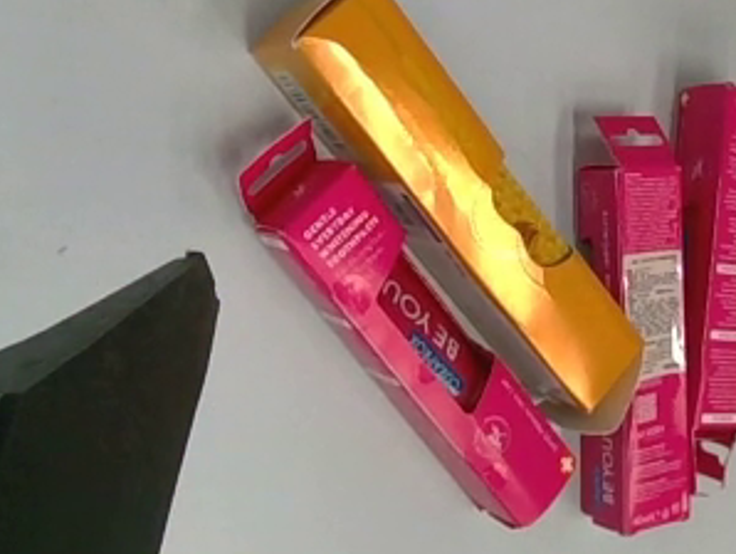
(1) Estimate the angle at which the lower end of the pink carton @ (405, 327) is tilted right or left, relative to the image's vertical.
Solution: Right by 37°.
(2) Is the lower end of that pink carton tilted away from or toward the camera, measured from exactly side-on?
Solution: Away.
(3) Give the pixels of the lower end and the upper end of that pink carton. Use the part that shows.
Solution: (544, 512) and (271, 147)
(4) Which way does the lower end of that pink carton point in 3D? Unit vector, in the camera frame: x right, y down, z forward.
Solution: (0.56, 0.75, 0.35)
